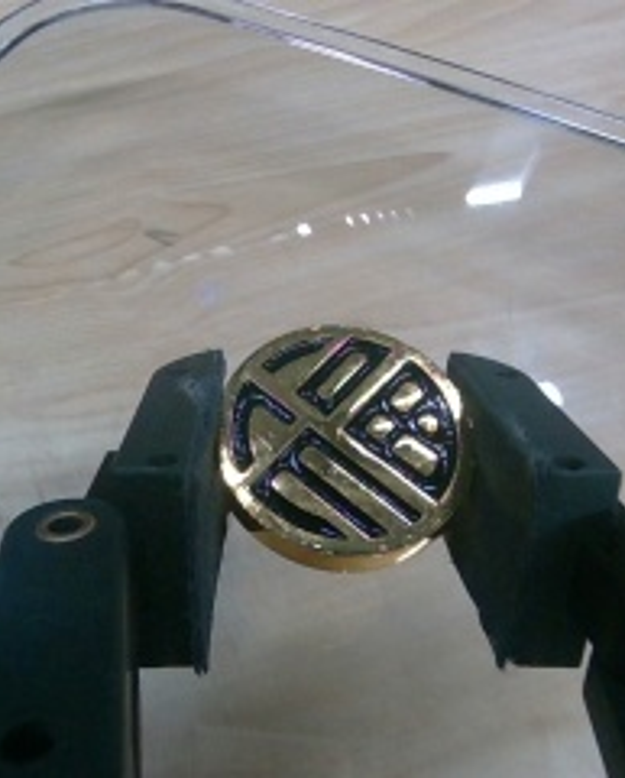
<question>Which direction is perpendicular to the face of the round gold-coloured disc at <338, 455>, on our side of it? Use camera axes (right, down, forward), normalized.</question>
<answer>x=0.04, y=-0.46, z=-0.89</answer>
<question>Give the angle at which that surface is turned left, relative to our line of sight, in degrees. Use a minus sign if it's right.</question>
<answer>-5</answer>
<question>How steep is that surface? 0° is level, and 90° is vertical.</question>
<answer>6°</answer>
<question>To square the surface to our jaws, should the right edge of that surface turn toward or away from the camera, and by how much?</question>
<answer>Turn it 1° away from the camera</answer>
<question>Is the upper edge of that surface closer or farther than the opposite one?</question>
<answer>Farther</answer>
